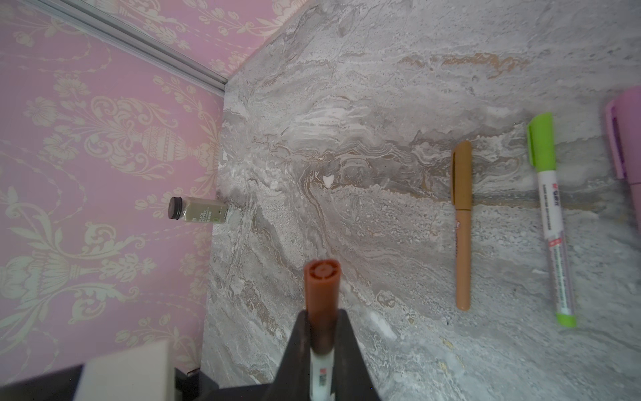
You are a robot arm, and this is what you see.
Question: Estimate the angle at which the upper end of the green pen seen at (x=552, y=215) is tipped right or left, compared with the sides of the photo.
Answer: 8 degrees left

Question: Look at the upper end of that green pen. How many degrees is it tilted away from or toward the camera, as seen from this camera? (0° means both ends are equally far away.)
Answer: 5 degrees away

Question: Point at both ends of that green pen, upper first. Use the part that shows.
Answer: (x=538, y=114) and (x=567, y=327)

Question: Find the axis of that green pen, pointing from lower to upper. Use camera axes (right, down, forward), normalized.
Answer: x=0.03, y=-0.99, z=0.15

